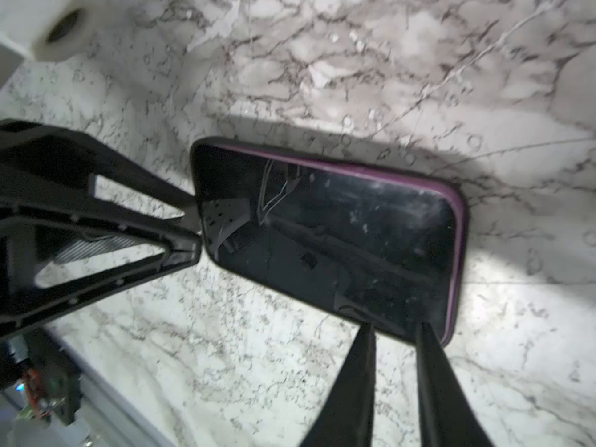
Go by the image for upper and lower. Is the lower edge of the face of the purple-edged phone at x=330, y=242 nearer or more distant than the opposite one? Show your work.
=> Normal (right, down, forward): (-0.63, 0.32, -0.70)
Result: More distant
